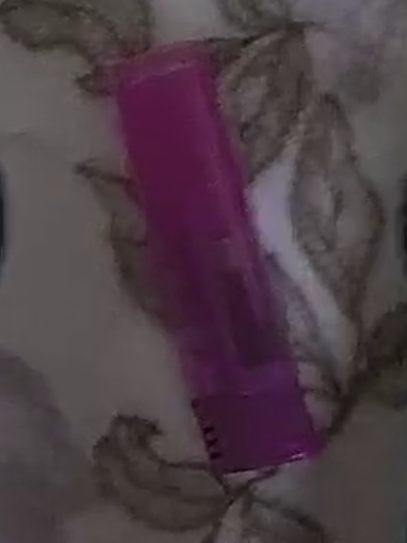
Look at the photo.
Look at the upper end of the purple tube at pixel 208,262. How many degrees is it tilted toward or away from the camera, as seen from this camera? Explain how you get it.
Ends: upper 150,50; lower 270,472
Axis, lower to upper (right, down, forward): x=-0.26, y=-0.96, z=0.08
Result: away by 5°

